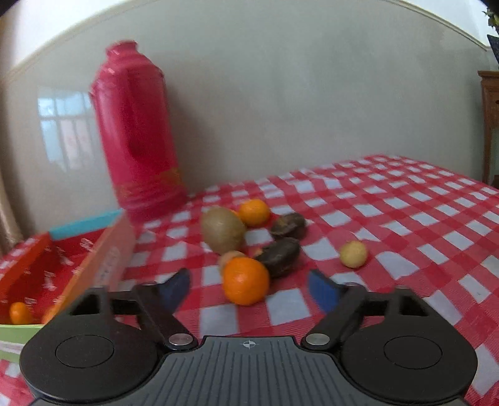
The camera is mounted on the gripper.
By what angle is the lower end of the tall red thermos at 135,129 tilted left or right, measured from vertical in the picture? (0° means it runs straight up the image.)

12 deg right

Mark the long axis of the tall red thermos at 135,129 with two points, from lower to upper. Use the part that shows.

158,217 and 122,40

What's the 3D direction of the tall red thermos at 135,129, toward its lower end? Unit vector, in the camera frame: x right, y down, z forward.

[0.15, 0.92, 0.37]

